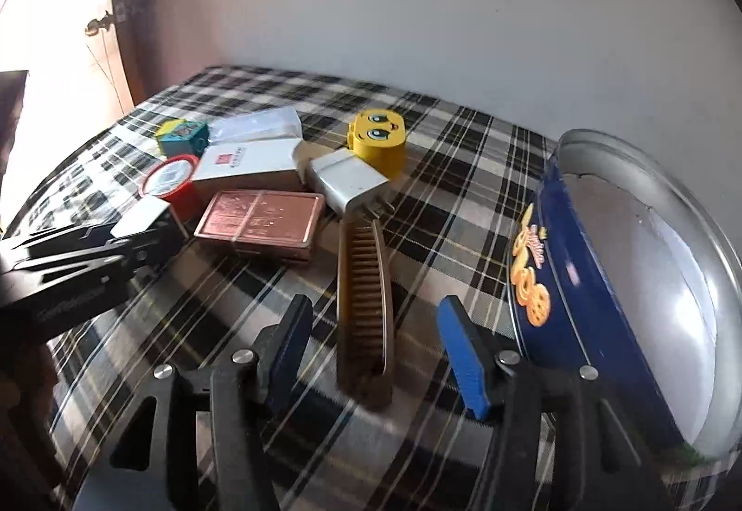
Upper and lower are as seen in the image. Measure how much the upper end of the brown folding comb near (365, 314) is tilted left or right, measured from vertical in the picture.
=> left by 1°
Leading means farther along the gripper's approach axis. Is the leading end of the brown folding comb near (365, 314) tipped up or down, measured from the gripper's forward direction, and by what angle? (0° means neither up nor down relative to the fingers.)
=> up by 37°
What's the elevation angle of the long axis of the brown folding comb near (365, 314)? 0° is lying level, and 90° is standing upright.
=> 4°
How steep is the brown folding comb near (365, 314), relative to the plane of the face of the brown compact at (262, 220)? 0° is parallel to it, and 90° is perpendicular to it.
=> 1°
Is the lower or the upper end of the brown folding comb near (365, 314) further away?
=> upper
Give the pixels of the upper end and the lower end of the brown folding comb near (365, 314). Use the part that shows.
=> (364, 219) and (367, 408)
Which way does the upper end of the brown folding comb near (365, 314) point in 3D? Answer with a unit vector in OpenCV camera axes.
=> [-0.02, -0.85, 0.53]
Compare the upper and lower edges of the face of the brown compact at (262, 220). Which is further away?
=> upper
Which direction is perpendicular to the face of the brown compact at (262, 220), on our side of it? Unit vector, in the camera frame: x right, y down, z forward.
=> [0.03, -0.55, -0.83]
